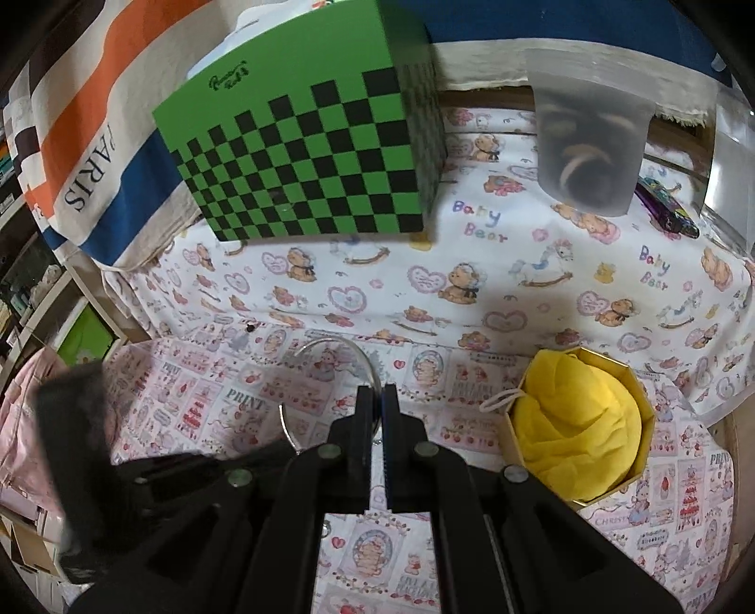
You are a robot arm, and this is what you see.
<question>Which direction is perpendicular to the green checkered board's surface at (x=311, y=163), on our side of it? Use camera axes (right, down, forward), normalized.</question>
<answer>(-0.29, 0.75, -0.59)</answer>
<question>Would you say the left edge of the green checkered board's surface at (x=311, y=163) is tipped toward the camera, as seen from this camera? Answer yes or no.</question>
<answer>No.</answer>
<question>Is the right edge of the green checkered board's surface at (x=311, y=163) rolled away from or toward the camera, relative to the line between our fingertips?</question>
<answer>Toward.</answer>
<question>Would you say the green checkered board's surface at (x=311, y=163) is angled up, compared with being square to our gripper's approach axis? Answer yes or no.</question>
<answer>No.</answer>
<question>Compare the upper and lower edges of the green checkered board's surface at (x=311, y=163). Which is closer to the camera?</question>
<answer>Upper.</answer>
